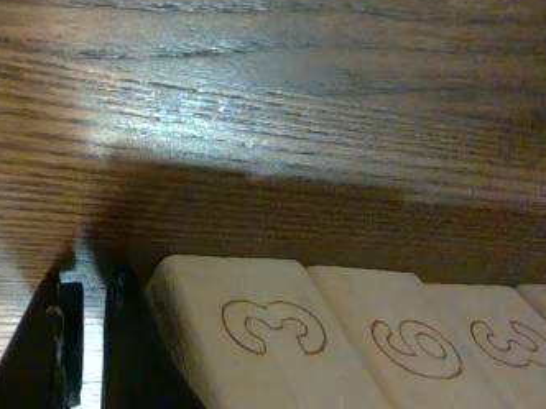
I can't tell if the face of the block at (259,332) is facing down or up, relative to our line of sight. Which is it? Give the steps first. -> Normal (right, down, forward): [0.47, -0.67, -0.57]
Result: Up.
